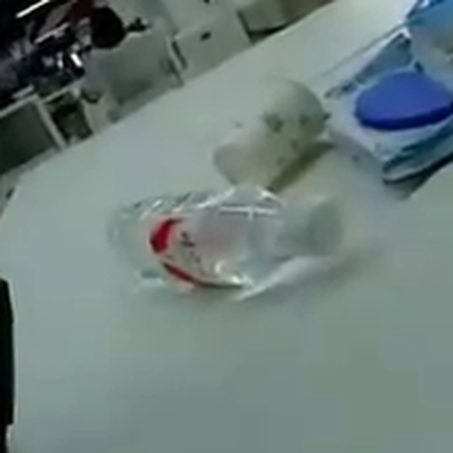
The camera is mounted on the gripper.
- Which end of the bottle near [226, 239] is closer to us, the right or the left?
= the right end
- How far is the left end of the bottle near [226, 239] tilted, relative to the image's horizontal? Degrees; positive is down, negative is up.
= 4
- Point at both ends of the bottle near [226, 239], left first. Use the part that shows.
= [111, 244] and [340, 228]
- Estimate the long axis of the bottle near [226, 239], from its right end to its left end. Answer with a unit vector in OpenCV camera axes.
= x=-0.82, y=0.08, z=0.57
